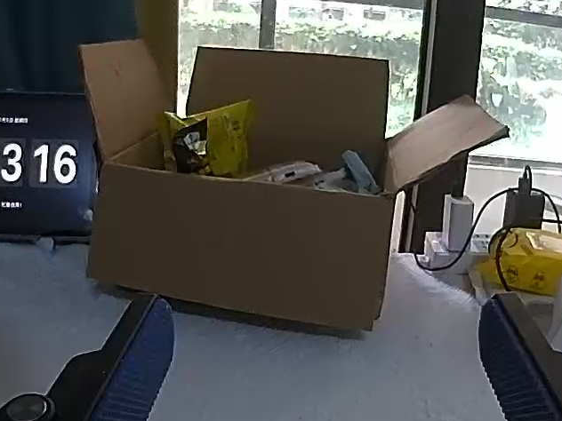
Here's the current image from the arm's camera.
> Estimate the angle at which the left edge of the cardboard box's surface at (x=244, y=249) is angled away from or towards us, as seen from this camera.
away by 11°
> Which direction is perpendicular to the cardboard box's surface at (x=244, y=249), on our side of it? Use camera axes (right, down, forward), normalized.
[-0.12, 0.06, -0.99]
